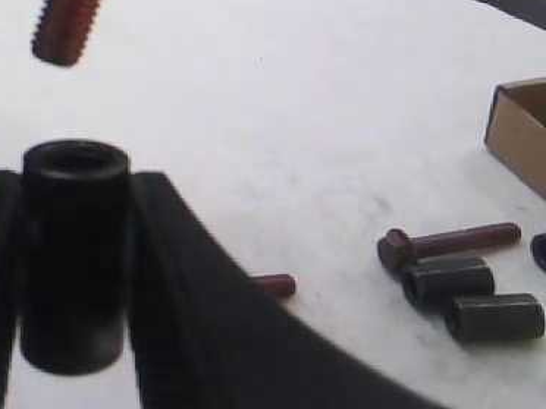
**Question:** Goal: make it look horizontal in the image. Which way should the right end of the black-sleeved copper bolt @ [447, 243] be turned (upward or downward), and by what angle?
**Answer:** turn it down by 9 degrees

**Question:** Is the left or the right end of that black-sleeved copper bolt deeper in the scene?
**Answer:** right

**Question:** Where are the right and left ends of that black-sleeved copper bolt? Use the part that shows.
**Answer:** [521, 232] and [377, 253]

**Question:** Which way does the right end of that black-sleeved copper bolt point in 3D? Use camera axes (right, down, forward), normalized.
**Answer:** (0.85, -0.13, 0.50)

